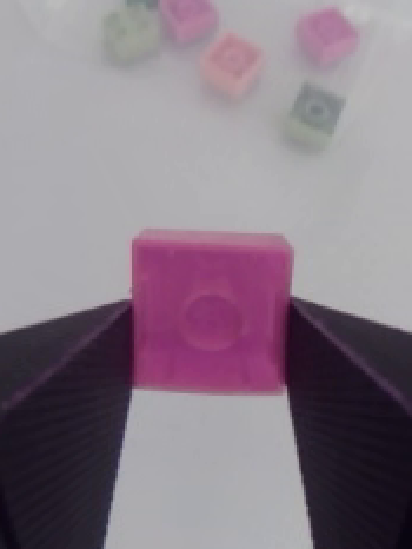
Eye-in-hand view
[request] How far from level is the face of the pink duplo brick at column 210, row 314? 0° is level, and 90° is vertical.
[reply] 29°.
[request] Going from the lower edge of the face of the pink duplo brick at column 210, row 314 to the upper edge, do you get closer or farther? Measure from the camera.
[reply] Closer.
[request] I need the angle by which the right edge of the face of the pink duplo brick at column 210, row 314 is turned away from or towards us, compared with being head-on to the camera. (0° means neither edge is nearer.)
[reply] Towards by 2°.
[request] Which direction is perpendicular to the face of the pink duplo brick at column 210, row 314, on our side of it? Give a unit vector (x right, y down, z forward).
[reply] x=-0.04, y=0.24, z=-0.97
